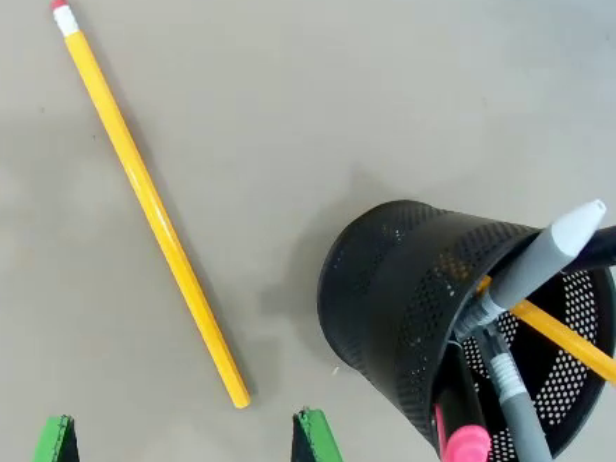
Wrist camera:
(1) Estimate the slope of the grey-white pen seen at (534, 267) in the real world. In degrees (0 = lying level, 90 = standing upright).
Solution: 48°
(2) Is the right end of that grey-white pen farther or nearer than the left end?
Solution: nearer
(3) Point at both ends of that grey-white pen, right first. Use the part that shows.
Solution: (602, 203) and (460, 327)
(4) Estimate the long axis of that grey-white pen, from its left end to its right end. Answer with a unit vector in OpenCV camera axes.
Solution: x=0.32, y=-0.57, z=-0.76
